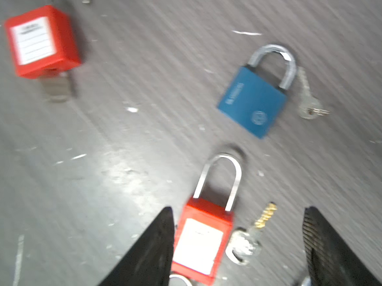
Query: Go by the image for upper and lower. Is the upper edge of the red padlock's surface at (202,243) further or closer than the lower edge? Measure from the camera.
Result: Closer.
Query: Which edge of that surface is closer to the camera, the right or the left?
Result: The right edge.
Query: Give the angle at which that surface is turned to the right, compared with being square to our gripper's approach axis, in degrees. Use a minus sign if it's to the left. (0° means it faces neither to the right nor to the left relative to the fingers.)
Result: -1
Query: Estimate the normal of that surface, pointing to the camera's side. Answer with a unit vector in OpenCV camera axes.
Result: x=-0.22, y=0.13, z=-0.97
